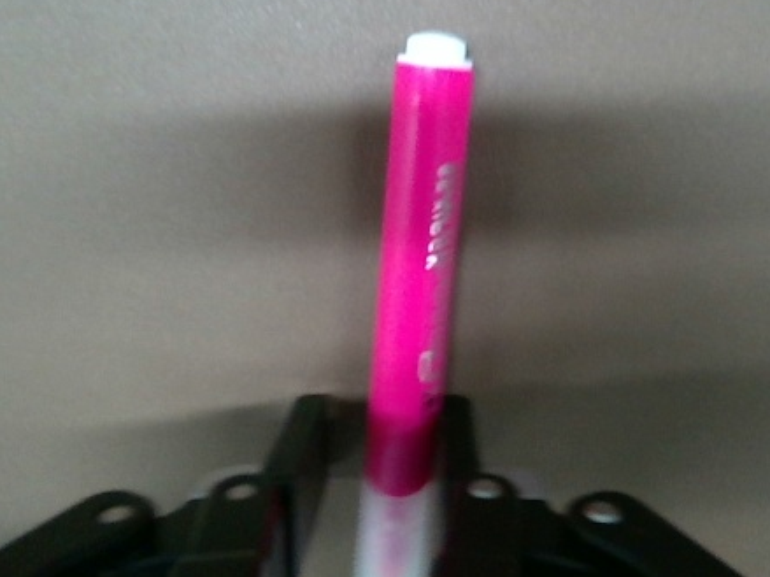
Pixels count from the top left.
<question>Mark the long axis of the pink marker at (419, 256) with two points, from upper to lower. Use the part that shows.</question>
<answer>(437, 32) and (399, 495)</answer>
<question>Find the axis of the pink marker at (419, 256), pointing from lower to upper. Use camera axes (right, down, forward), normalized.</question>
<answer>x=0.07, y=-0.94, z=-0.33</answer>
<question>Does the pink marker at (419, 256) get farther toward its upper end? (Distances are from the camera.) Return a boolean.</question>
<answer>false</answer>
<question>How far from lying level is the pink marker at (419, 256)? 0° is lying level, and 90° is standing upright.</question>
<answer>1°</answer>
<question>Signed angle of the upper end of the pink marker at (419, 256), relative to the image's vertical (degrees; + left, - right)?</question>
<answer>-5</answer>
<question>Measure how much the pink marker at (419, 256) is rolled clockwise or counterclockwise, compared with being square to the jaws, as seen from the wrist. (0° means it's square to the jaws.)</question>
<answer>clockwise by 6°</answer>
